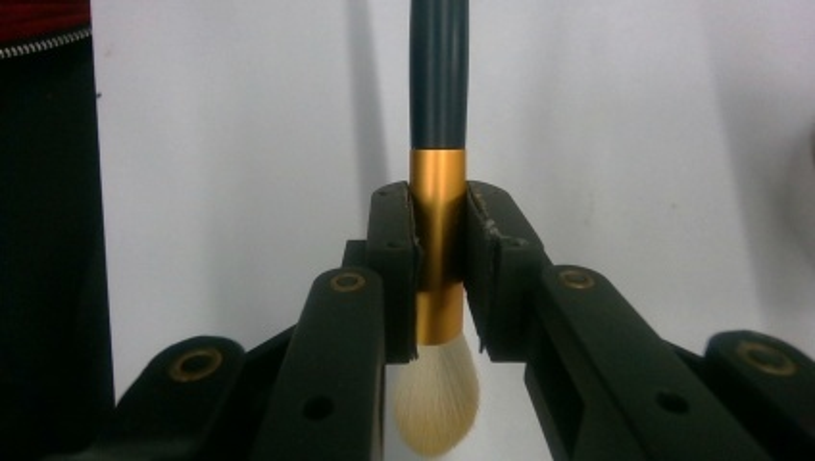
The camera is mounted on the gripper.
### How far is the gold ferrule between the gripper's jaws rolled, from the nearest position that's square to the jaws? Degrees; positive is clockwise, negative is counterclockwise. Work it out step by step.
Ends: upper (439, 150); lower (440, 345)
Axis, lower to upper (right, down, forward): (-0.03, -0.96, -0.28)
Fingers: (-0.01, -0.29, 0.96)
Result: -2

